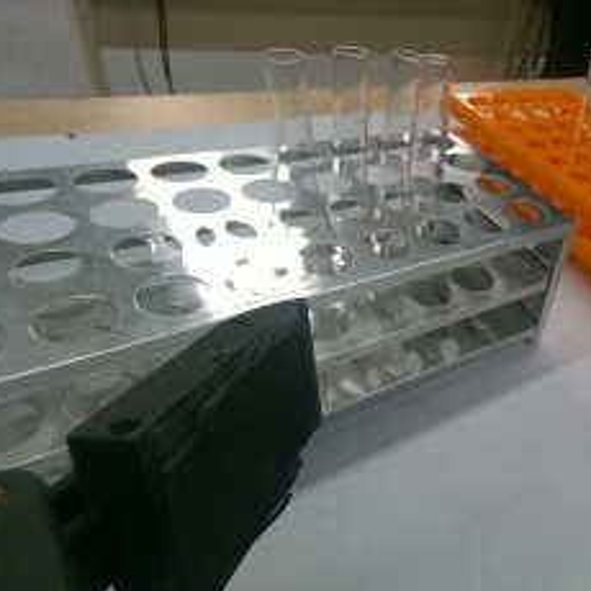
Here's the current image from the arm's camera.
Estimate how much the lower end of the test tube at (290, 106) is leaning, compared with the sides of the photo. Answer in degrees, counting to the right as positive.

6

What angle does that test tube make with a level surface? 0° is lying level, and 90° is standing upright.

84°.

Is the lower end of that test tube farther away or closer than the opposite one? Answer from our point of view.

Farther away.

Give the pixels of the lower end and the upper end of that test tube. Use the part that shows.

(296, 160) and (284, 49)

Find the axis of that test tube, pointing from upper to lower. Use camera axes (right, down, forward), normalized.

(0.09, 0.70, 0.71)

